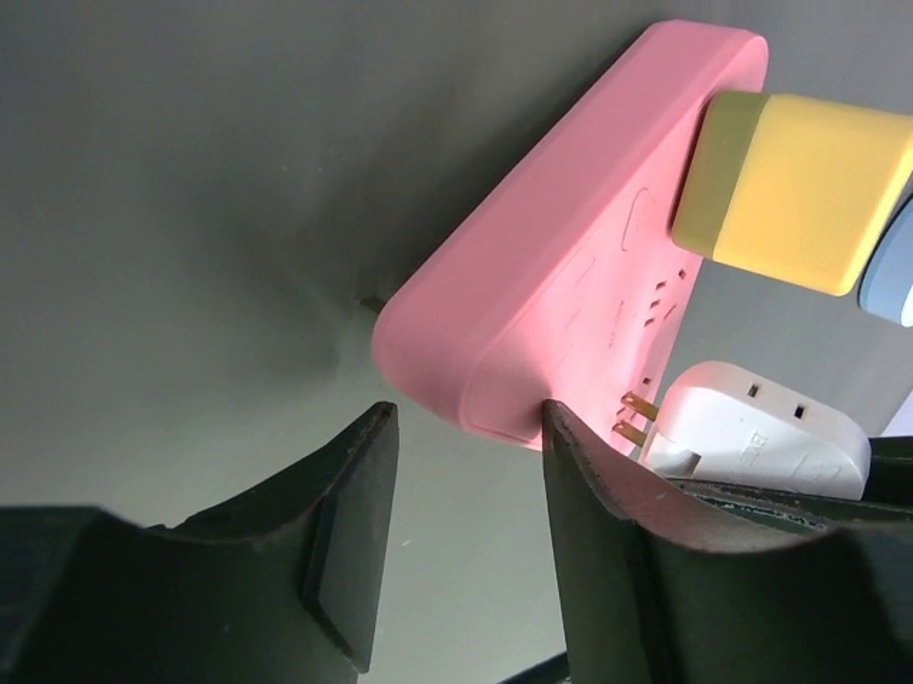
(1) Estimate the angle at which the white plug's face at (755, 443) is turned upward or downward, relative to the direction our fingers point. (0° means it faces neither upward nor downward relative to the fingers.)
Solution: 22 degrees upward
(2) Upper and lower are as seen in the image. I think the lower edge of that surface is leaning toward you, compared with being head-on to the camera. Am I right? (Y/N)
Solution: N
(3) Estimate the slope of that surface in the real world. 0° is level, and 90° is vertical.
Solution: 65 degrees
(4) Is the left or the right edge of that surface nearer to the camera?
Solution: The right edge
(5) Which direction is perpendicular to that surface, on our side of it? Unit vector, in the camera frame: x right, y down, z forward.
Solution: x=-0.52, y=0.41, z=-0.75
